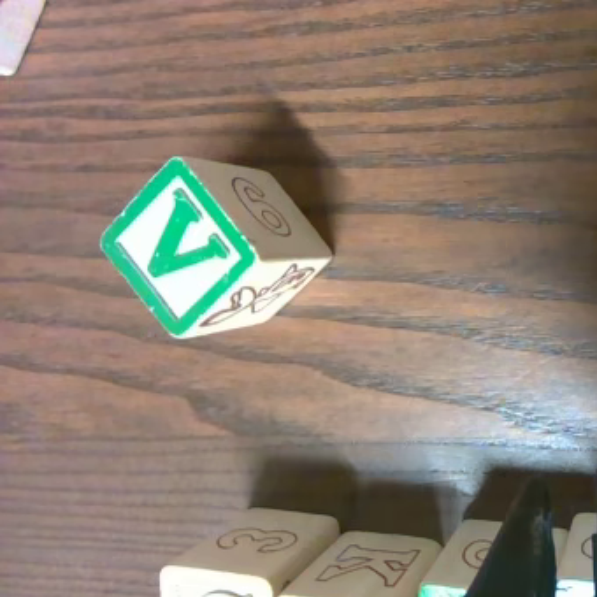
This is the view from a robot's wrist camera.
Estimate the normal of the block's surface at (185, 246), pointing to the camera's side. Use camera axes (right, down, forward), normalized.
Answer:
(-0.55, 0.09, -0.83)
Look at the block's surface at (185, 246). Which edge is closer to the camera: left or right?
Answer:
The right edge.
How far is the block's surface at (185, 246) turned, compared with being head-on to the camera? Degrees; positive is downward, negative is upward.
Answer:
2
